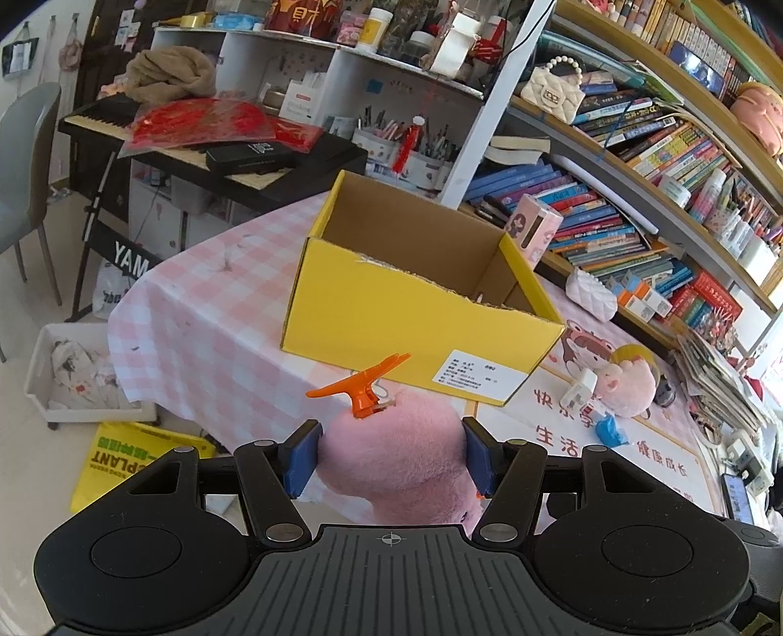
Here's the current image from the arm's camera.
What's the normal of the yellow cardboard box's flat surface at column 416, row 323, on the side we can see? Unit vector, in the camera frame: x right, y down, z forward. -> [0.02, 0.60, -0.80]
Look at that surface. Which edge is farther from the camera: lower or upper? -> Lower
